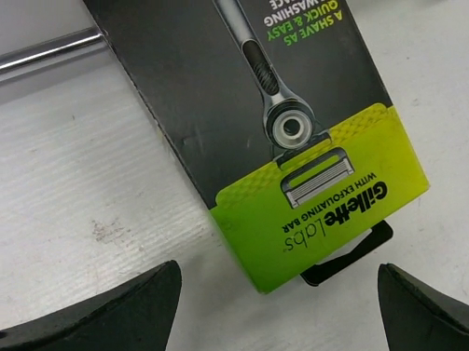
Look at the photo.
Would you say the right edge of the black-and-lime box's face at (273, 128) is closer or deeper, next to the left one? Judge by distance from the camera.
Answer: deeper
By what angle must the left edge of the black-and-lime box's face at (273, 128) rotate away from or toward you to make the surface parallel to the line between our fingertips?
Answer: turn it 17 deg away from me
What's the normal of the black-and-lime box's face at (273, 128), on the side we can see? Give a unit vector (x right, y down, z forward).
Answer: (0.12, -0.05, -0.99)
